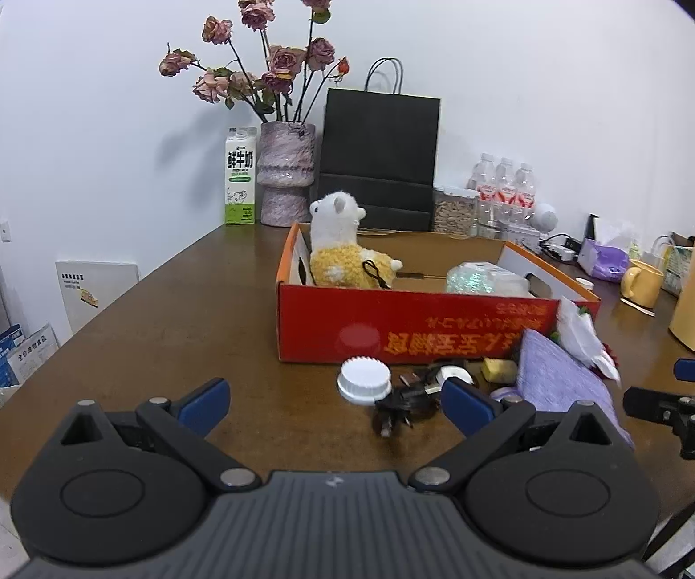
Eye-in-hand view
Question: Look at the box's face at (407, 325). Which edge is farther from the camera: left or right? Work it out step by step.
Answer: Normal (right, down, forward): (0.08, 0.44, -0.90)
Result: right

